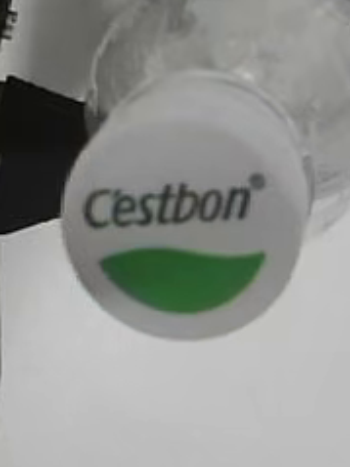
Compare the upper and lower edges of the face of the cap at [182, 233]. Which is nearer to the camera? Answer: Upper.
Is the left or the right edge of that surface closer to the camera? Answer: Right.
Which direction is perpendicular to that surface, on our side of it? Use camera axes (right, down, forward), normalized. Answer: (-0.18, 0.31, -0.93)
